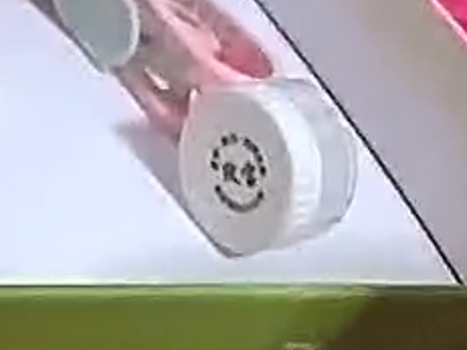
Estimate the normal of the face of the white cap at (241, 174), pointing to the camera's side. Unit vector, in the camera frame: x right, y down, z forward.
(-0.53, 0.10, -0.84)

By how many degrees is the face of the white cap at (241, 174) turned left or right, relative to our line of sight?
32° left

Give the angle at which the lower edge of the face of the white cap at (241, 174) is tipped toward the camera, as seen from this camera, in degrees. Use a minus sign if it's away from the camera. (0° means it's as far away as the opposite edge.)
-7

